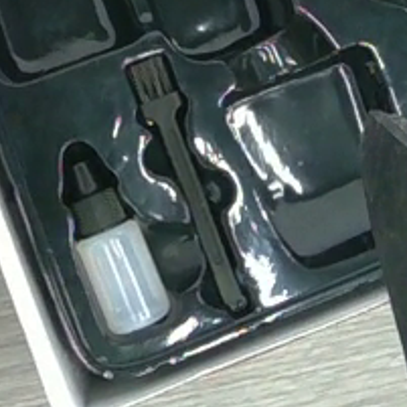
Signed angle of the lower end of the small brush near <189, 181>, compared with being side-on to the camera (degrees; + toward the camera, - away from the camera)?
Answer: -2
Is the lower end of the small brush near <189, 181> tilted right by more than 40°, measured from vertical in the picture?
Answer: No
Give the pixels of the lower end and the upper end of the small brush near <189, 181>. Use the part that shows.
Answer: <237, 313> and <143, 57>
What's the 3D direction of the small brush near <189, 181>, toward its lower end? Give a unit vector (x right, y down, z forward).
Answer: (0.34, 0.94, 0.06)
